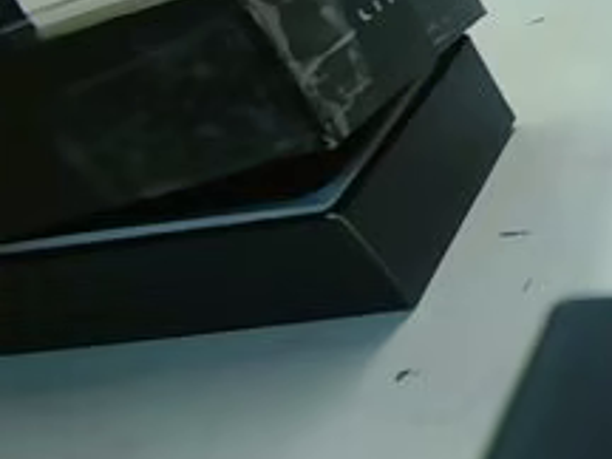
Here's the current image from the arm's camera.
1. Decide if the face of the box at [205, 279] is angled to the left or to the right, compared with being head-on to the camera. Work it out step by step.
Normal (right, down, forward): x=-0.44, y=0.65, z=-0.62
Result: Left.
